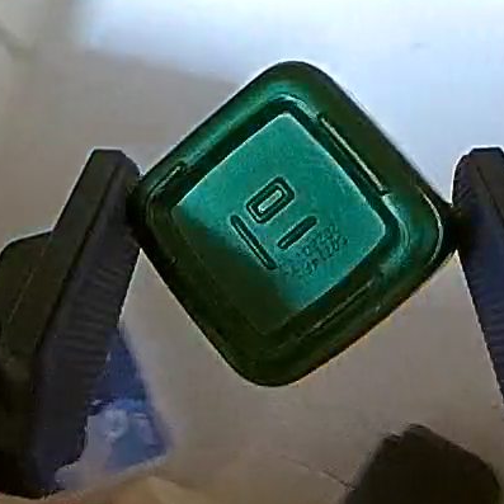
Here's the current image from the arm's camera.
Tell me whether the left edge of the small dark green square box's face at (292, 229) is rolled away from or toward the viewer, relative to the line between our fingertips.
away from the viewer

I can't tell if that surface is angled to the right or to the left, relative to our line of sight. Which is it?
to the left

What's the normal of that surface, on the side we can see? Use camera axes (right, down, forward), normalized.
[-0.27, 0.11, -0.96]

